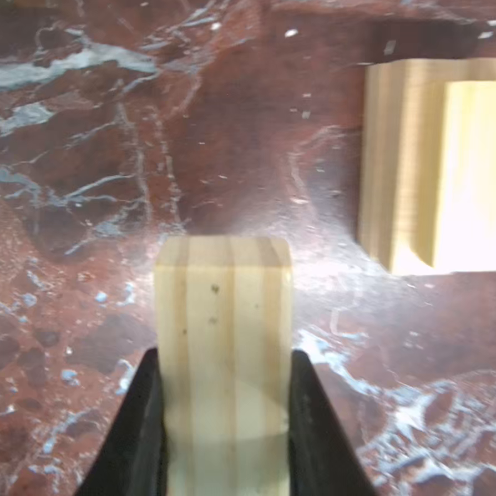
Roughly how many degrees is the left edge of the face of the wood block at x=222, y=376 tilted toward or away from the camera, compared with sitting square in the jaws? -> 1 degree away from the camera
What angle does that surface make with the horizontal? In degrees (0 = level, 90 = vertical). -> 5 degrees
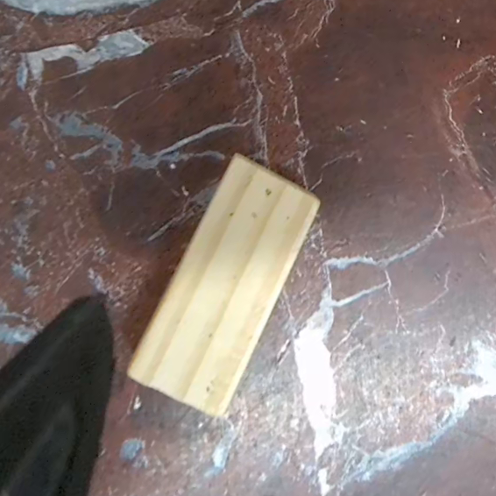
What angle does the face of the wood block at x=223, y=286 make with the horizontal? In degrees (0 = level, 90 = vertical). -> 1 degree
